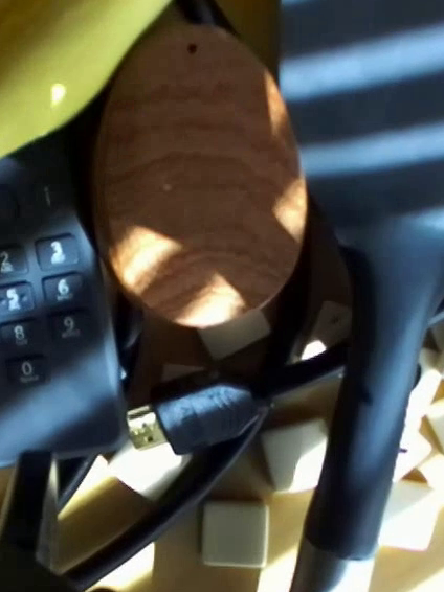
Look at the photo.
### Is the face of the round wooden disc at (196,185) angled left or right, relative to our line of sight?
right

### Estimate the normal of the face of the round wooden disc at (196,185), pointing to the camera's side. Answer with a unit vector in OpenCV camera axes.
[0.32, 0.03, -0.95]

